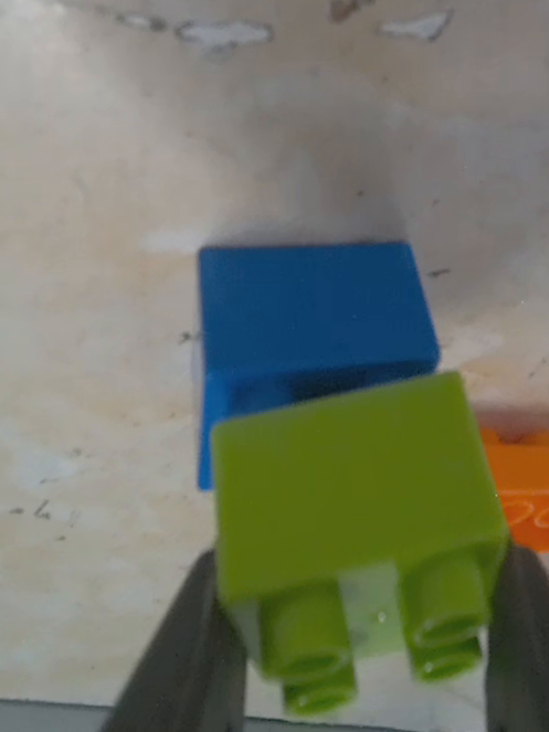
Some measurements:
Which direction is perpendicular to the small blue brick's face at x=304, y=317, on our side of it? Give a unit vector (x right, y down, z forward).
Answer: x=0.06, y=-0.46, z=-0.89
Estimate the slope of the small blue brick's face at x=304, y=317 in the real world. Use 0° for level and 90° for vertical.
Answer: 87 degrees.
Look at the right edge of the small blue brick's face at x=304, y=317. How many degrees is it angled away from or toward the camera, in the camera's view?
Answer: 6 degrees away from the camera.
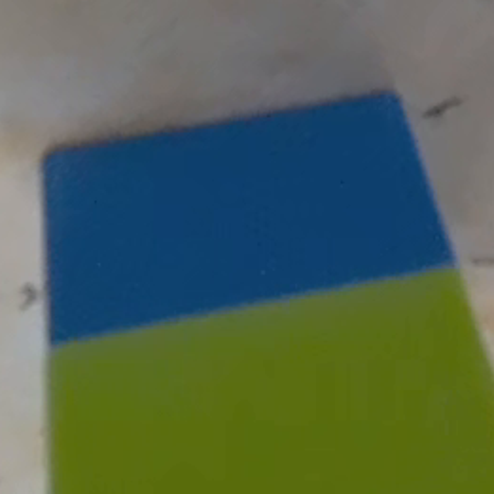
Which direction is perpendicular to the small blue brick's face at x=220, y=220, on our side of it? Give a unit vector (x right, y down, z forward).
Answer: x=-0.04, y=-0.39, z=-0.92
